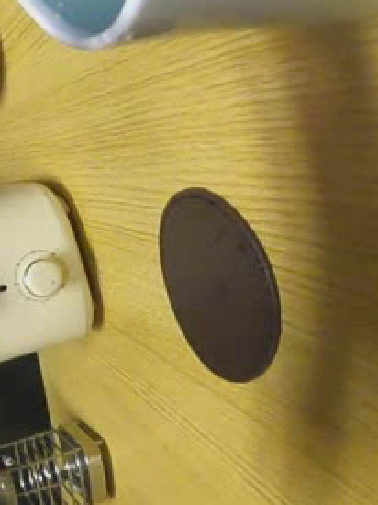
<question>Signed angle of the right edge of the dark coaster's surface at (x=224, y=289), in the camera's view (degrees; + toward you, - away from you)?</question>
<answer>54</answer>
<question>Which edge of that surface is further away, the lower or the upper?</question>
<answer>lower</answer>
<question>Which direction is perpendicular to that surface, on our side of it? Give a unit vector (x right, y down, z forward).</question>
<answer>(-0.79, 0.29, -0.54)</answer>
